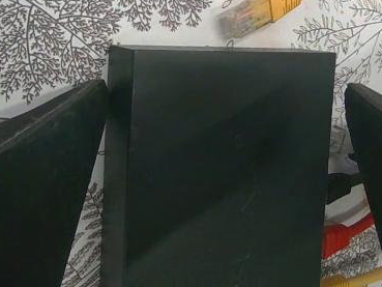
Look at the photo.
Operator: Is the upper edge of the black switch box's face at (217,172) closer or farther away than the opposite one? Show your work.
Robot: Normal (right, down, forward): [0.49, 0.27, -0.83]
Result: closer
